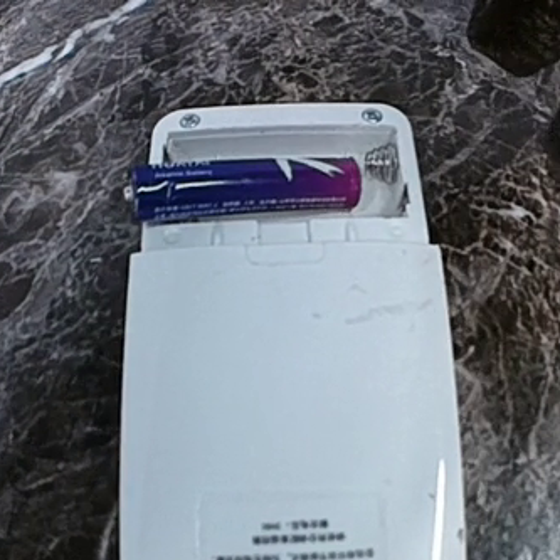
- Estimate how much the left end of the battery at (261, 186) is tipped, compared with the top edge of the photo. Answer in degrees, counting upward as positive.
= -3
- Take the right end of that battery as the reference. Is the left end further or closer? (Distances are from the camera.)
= Closer
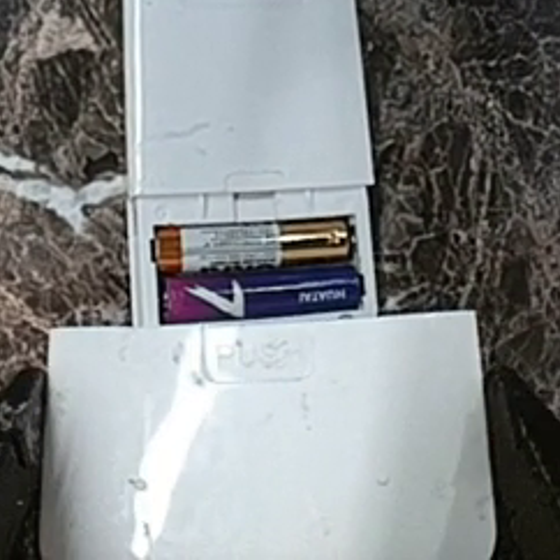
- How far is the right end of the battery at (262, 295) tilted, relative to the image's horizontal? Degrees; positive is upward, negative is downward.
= 4
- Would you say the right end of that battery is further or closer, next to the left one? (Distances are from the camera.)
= Further
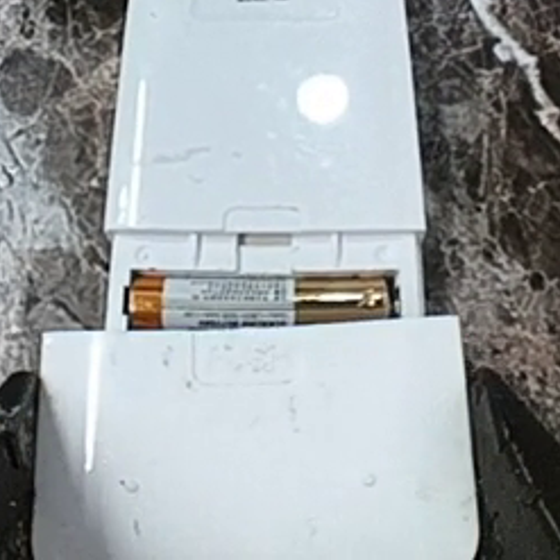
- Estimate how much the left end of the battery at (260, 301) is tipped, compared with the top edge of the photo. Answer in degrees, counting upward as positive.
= -1
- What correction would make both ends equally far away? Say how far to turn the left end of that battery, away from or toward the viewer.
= 0 degrees
